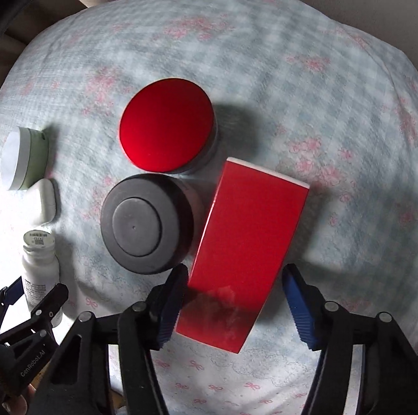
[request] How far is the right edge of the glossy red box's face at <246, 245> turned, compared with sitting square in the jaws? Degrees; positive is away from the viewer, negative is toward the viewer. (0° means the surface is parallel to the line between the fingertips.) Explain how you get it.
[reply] Normal (right, down, forward): [-0.17, 0.09, -0.98]
Line between the fingertips: [0.99, 0.00, -0.12]
Result: -3
